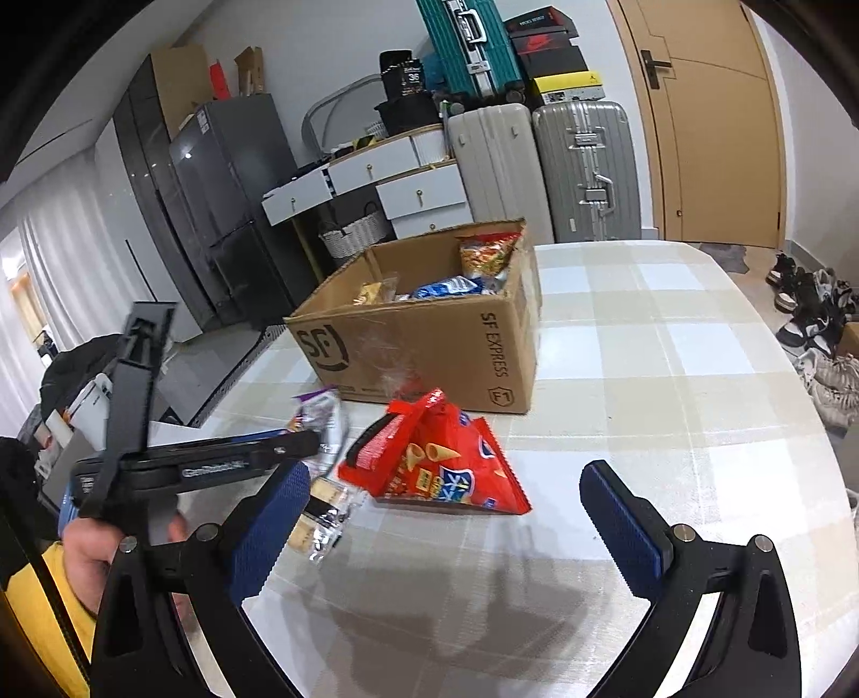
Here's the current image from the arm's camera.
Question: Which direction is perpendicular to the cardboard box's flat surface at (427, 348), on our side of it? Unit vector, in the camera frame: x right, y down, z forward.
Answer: x=-0.37, y=0.60, z=-0.71

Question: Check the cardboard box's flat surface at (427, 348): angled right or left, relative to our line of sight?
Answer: left

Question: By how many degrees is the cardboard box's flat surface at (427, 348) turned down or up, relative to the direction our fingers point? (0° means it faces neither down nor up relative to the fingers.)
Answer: down by 29°

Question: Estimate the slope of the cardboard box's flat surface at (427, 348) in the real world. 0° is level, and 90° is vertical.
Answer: 89°

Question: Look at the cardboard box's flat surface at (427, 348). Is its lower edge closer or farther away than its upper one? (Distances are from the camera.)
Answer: farther away

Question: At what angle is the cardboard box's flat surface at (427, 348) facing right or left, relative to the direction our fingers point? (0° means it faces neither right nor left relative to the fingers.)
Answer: left by 22°

